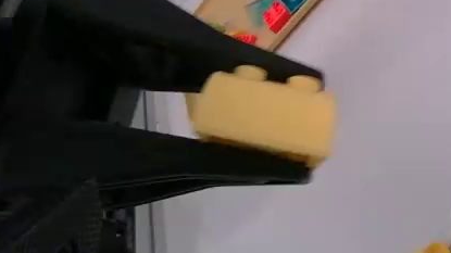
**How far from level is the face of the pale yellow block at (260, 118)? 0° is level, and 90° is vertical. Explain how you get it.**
Normal (right, down, forward): [-0.10, -0.18, -0.98]
Up: [-0.76, -0.39, -0.53]
Result: 49 deg

